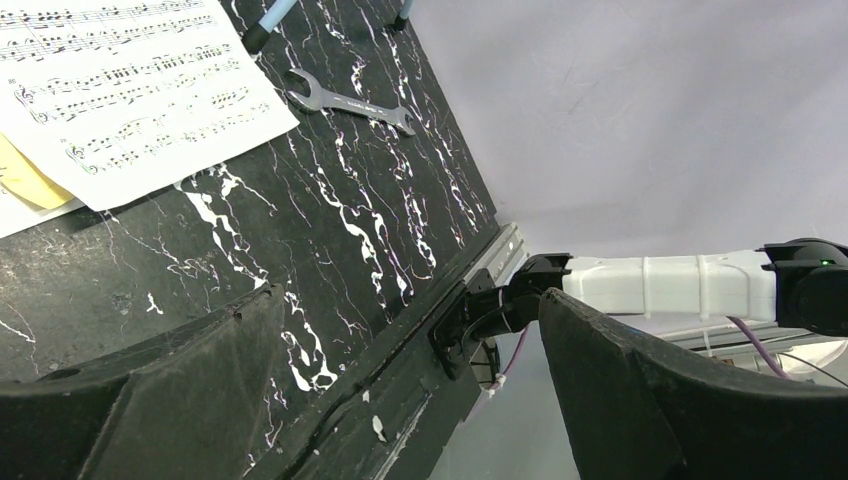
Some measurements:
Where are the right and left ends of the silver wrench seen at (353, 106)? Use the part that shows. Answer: (417, 123) and (284, 88)
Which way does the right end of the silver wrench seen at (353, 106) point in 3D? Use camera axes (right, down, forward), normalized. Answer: (0.52, -0.09, 0.85)
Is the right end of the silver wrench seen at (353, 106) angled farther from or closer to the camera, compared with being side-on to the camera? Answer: Farther from the camera
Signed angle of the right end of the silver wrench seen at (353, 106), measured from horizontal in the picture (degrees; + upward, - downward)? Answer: -14
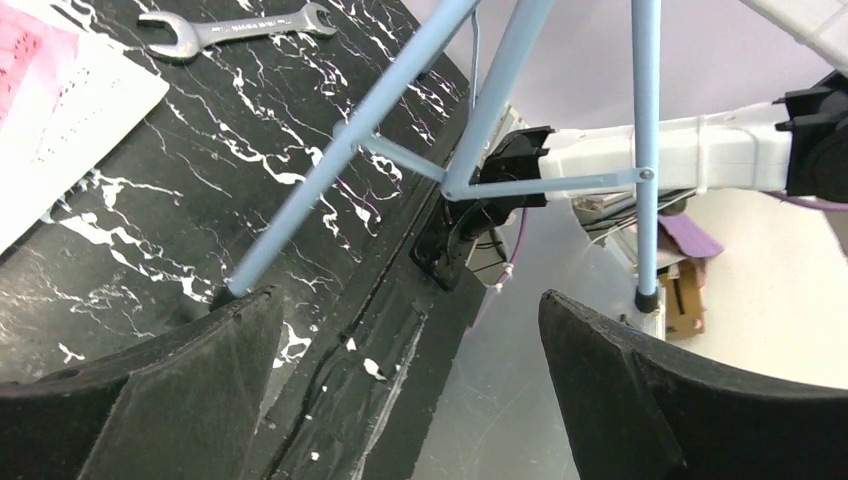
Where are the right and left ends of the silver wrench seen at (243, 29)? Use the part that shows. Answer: (333, 19) and (144, 41)
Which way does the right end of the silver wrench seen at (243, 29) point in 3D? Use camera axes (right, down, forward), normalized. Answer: (0.54, -0.44, 0.72)
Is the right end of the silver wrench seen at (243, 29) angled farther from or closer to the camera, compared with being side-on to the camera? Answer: Farther from the camera
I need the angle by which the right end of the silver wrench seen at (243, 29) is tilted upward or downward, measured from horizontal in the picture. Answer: 7° upward
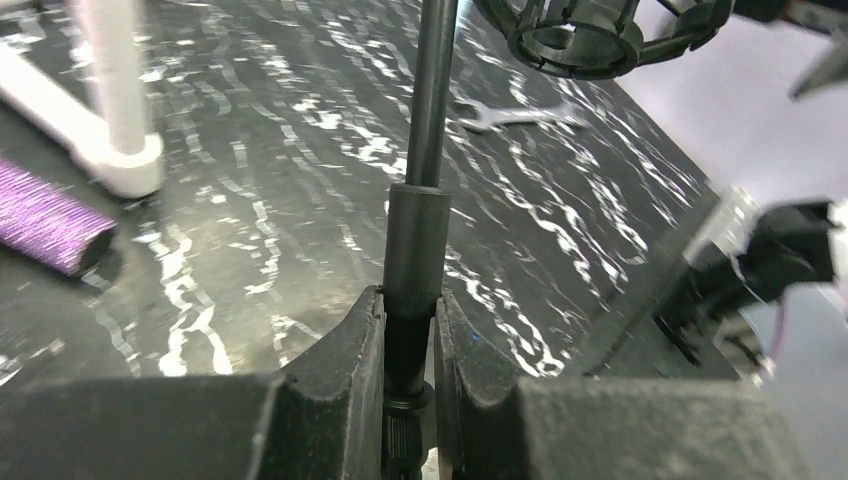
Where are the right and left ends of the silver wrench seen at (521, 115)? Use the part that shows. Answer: (589, 111) and (457, 119)
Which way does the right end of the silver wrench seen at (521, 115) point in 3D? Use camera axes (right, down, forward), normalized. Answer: (0.80, -0.20, 0.56)
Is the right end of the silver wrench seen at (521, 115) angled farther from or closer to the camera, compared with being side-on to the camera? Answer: Farther from the camera
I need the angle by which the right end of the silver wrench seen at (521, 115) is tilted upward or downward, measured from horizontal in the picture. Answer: 3° upward
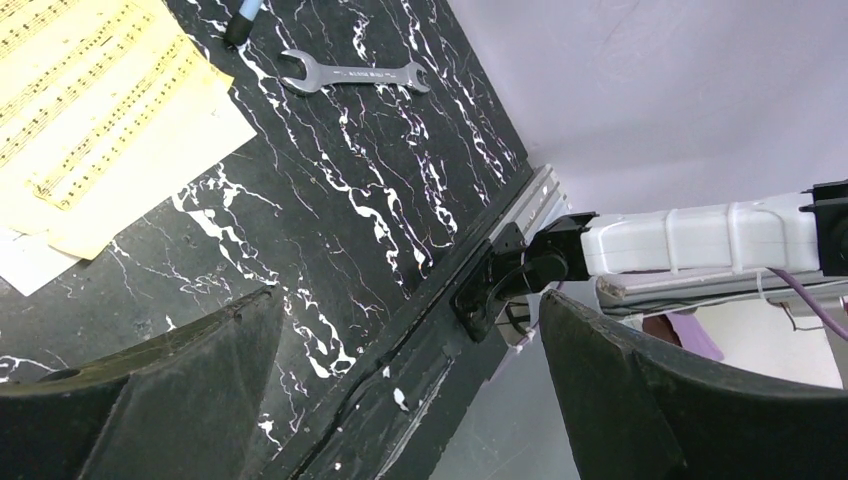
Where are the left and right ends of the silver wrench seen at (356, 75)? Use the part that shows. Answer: (280, 74) and (429, 77)
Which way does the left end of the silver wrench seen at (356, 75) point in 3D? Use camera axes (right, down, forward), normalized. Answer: (-0.61, 0.26, -0.74)
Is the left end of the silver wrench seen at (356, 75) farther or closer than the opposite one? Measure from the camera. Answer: Closer
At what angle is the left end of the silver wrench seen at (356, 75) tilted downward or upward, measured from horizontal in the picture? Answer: 1° upward
